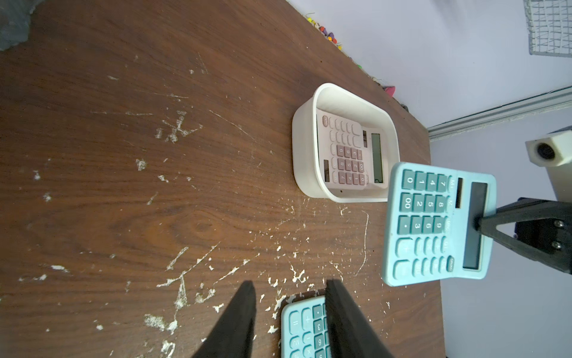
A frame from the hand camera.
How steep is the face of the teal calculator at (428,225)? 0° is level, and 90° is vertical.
21 degrees
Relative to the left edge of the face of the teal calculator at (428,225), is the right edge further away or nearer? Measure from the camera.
further away
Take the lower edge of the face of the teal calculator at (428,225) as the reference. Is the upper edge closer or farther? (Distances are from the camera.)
closer
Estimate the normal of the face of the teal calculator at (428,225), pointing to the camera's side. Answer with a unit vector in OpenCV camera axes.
(0.34, 0.08, -0.94)
